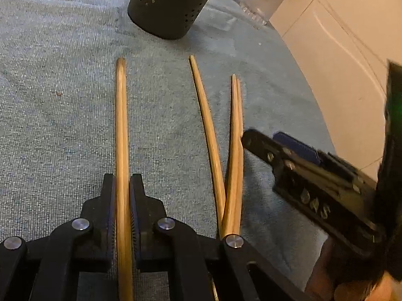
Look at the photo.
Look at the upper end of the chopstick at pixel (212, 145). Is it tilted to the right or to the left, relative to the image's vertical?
To the left
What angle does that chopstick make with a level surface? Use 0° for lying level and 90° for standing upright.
1 degree
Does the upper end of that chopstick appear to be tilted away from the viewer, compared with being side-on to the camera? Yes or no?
Yes
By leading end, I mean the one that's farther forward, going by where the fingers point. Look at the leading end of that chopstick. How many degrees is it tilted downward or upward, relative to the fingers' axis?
Upward by 44 degrees
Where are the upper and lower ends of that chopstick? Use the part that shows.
(191, 55) and (223, 237)
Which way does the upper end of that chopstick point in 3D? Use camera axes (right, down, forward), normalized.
x=-0.15, y=-0.92, z=0.38
